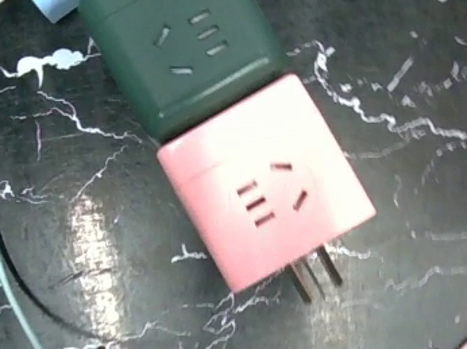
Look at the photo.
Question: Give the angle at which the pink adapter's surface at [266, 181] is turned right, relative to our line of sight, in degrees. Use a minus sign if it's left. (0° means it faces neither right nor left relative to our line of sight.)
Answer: 0

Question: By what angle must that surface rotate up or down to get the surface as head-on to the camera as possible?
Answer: turn it 7 degrees down

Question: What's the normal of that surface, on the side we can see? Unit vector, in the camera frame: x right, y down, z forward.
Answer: (-0.06, -0.13, -0.99)

